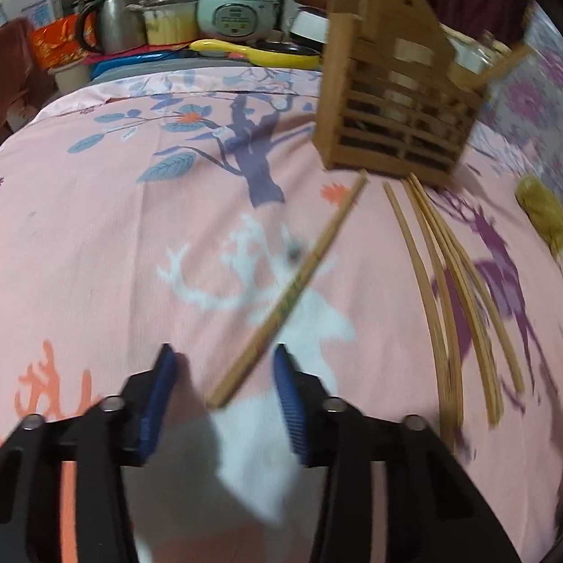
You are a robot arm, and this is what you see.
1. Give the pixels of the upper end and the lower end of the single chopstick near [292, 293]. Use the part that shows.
[365, 171] and [210, 410]
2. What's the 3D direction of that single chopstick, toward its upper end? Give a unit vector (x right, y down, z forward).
x=0.48, y=-0.68, z=0.56
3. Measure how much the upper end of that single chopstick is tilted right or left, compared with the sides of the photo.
33° right
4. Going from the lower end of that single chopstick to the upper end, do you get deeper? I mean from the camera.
Yes
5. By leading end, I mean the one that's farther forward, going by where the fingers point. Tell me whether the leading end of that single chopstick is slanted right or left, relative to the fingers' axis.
Right
